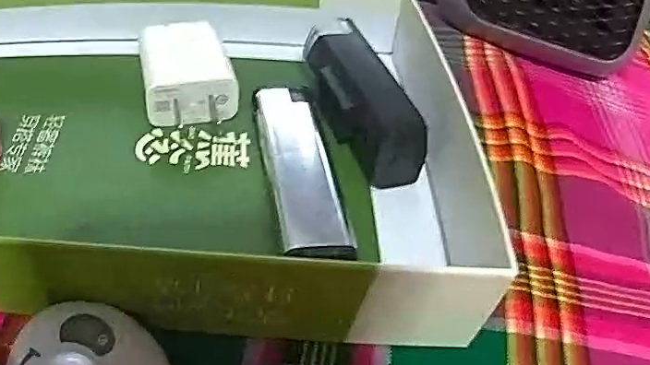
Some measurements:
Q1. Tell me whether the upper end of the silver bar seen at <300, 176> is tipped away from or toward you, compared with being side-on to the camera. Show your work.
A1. Ends: upper <273, 85>; lower <324, 268>
Axis, lower to upper (right, down, forward): x=-0.22, y=-0.72, z=0.66
Result: Away.

